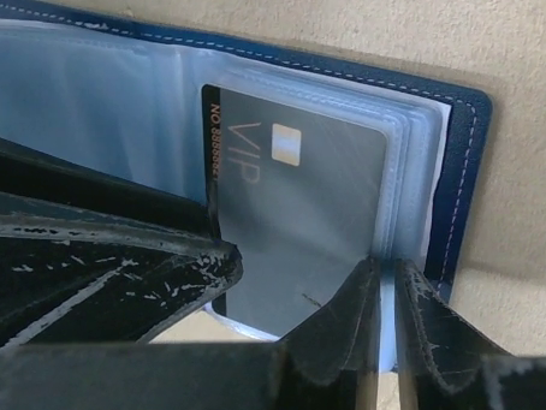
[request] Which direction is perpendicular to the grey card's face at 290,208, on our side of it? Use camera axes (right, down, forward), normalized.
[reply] (-0.50, 0.43, -0.75)
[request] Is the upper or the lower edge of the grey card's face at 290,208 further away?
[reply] the lower edge
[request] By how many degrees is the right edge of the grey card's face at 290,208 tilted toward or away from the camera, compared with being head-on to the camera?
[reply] 32° toward the camera
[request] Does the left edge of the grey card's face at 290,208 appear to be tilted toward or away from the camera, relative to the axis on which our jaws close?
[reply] away from the camera
